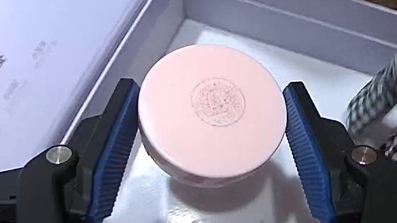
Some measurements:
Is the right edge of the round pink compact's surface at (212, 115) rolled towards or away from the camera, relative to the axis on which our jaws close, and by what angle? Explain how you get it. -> Normal (right, down, forward): x=0.10, y=-0.40, z=-0.91
Line between the fingertips: x=1.00, y=0.01, z=-0.01
Result: 7 degrees away
